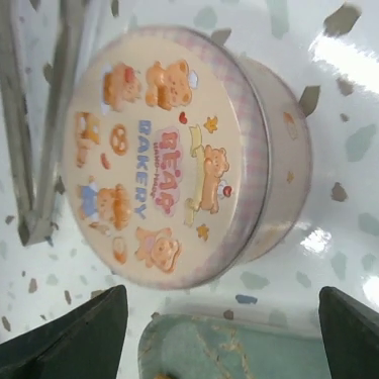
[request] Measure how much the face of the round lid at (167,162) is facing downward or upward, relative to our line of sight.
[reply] 0 degrees.
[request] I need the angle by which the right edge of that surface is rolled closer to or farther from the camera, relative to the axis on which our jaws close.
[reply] Closer to the camera by 32 degrees.
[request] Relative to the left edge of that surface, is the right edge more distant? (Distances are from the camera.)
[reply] No.
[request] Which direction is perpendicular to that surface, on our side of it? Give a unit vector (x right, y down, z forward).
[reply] (-0.61, 0.05, -0.79)
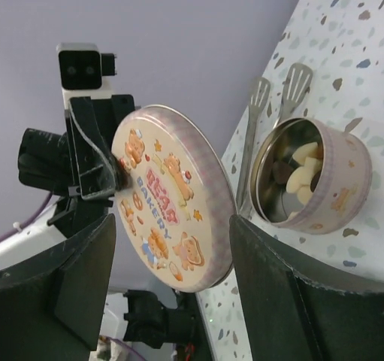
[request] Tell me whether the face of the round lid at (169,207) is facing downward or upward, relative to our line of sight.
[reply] Downward.
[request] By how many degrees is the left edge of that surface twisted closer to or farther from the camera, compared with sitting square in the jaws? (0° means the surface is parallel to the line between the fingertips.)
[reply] Farther from the camera by 52 degrees.
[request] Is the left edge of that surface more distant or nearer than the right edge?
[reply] More distant.
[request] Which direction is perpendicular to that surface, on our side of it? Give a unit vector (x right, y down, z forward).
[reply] (-0.75, 0.25, -0.61)
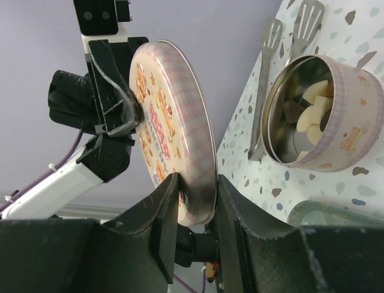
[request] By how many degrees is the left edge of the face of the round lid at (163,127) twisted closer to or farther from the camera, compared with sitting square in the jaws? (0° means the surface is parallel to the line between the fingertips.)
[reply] Farther from the camera by 62 degrees.
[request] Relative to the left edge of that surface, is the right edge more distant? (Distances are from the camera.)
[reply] No.
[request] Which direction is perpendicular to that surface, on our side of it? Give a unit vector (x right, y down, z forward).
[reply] (-0.90, 0.21, -0.39)
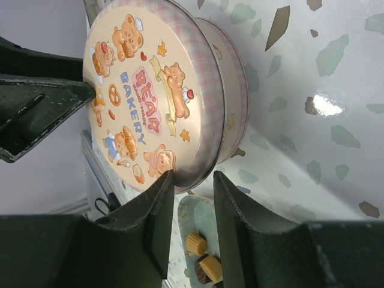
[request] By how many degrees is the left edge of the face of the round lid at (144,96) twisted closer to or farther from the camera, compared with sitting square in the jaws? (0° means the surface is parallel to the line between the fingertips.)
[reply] Farther from the camera by 40 degrees.
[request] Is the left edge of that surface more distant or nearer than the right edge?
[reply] More distant.
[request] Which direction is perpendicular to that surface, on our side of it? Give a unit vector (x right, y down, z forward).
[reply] (-0.66, 0.25, -0.71)
